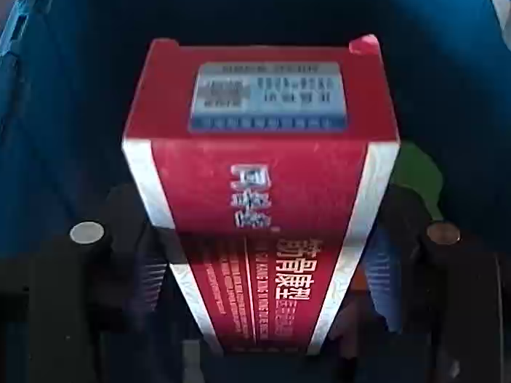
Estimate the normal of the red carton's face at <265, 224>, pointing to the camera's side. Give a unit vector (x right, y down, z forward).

[-0.01, 0.80, -0.60]

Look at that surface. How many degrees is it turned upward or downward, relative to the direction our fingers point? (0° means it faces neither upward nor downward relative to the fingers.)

Downward by 17 deg

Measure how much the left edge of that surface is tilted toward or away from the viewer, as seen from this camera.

0 deg

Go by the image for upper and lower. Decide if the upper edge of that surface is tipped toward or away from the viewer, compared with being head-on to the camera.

Toward the viewer

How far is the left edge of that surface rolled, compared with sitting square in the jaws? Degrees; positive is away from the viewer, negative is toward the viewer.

1

